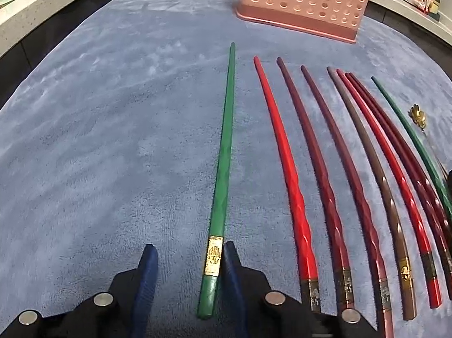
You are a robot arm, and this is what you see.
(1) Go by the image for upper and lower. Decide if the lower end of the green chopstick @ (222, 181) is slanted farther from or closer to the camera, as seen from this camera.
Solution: closer
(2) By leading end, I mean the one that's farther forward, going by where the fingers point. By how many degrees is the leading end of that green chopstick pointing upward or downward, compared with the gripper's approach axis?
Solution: up by 43 degrees
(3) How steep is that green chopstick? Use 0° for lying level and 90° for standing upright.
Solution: 0 degrees
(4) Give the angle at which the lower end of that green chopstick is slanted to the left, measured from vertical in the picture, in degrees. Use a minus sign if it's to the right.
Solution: 6
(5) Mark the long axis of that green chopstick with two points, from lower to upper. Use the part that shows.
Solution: (204, 319) and (233, 43)
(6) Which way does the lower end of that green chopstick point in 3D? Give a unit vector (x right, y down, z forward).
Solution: x=-0.08, y=0.80, z=-0.59
